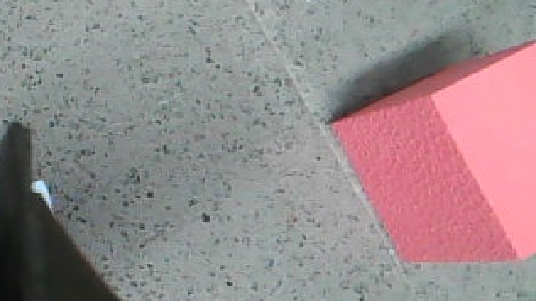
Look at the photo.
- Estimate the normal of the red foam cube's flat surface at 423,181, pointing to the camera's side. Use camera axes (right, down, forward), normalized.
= x=-0.78, y=0.41, z=-0.47
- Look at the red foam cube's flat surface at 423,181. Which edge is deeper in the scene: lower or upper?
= The lower edge.
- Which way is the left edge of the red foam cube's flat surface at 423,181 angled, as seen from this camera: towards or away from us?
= Away from us.
